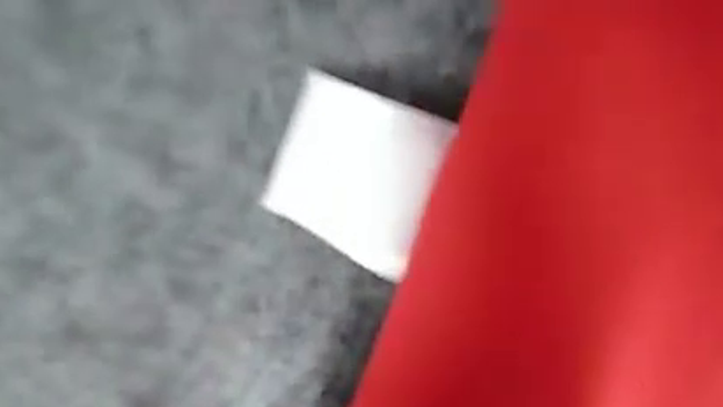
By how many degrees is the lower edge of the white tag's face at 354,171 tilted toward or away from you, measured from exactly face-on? Away by 25°
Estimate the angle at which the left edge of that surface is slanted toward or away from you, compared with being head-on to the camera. Toward by 17°
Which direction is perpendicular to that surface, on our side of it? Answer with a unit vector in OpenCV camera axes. [0.28, 0.43, -0.86]
